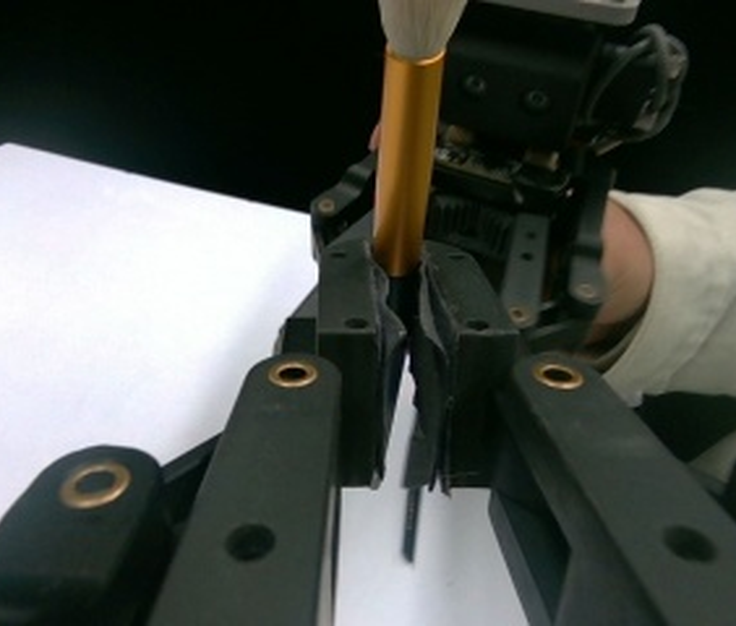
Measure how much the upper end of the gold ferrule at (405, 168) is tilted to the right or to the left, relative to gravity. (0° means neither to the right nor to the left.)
7° left
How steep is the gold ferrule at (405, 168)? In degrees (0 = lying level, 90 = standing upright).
79°
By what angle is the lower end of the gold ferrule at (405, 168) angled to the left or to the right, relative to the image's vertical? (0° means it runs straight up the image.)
6° left
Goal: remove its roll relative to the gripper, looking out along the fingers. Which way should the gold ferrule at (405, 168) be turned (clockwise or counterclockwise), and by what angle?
turn it 2° CCW
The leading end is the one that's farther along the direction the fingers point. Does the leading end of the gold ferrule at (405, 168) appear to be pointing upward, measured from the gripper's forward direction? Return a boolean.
false
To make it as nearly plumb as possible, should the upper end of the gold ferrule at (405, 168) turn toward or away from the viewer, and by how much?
turn it 9° away from the viewer
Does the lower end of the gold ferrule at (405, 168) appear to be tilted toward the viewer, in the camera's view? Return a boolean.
false
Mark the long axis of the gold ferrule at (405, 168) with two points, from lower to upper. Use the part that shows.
(394, 275) and (417, 51)
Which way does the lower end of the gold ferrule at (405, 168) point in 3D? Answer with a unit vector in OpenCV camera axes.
(-0.05, 0.75, 0.66)
